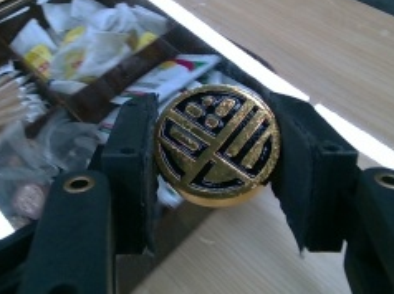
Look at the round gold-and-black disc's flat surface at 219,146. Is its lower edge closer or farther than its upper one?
Closer

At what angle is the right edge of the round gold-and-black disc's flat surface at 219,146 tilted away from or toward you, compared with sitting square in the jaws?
5 degrees toward

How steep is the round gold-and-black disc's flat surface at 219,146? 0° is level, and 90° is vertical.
10 degrees

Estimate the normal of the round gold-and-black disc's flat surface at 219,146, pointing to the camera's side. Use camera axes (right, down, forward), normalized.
[-0.04, -0.36, -0.93]

